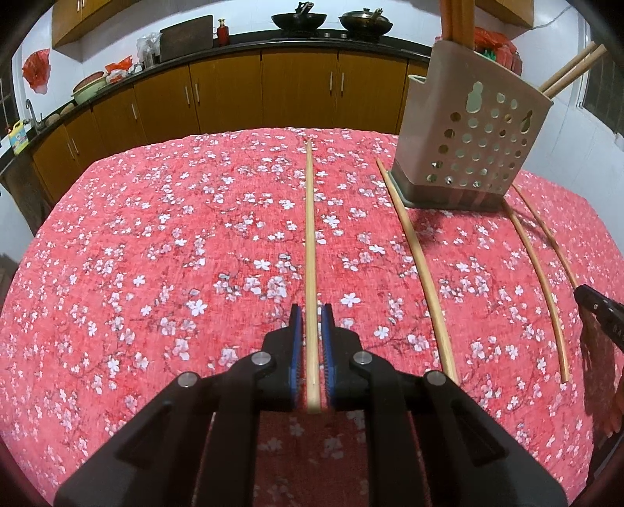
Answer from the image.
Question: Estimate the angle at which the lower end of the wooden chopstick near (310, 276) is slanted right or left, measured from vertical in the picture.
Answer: 1° right

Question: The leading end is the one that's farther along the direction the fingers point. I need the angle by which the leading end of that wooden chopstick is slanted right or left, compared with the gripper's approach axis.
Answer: 1° left

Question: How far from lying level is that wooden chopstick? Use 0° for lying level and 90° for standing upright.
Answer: 2°

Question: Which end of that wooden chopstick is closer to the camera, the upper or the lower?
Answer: the lower end

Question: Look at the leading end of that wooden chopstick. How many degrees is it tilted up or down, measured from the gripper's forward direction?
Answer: 35° up

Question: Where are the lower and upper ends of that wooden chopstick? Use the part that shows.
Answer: (313, 413) and (309, 139)

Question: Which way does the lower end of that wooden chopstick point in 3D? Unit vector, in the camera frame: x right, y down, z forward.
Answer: x=0.01, y=0.76, z=-0.65

